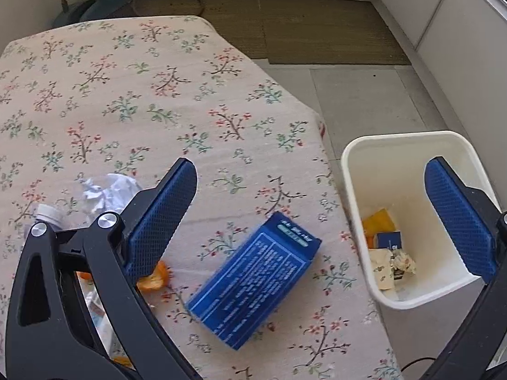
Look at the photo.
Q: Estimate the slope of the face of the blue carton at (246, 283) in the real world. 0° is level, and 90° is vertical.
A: 1°.
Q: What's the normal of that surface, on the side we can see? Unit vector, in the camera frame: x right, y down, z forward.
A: [0.02, -0.35, -0.94]
